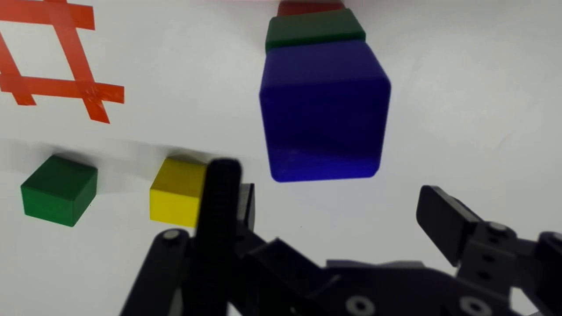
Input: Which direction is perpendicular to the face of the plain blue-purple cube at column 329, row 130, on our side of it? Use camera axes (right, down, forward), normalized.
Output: (-0.03, 0.64, -0.77)
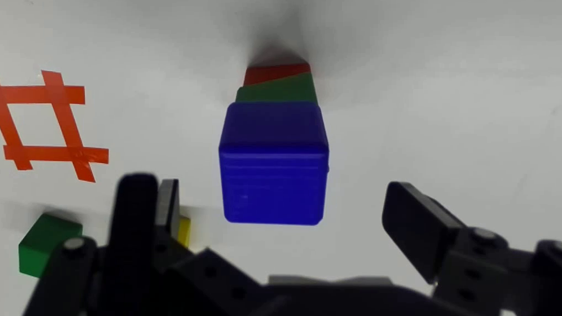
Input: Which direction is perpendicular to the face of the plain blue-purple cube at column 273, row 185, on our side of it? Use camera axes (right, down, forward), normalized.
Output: (0.02, 0.56, -0.83)
